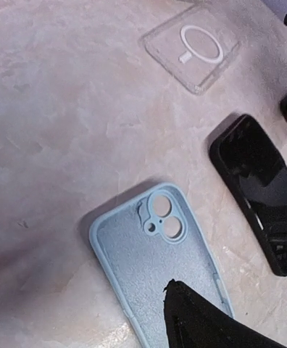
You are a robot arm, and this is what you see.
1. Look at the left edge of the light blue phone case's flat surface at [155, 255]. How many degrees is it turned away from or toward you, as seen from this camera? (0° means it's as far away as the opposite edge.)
25° toward me
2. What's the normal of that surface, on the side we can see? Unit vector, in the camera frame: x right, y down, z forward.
x=0.37, y=-0.25, z=-0.90
